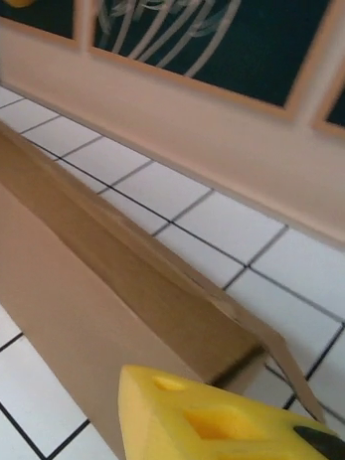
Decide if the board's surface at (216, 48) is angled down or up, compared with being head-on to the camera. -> down
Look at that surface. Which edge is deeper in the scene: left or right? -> left
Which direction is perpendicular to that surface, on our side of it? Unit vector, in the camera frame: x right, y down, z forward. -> (-0.56, 0.43, -0.71)
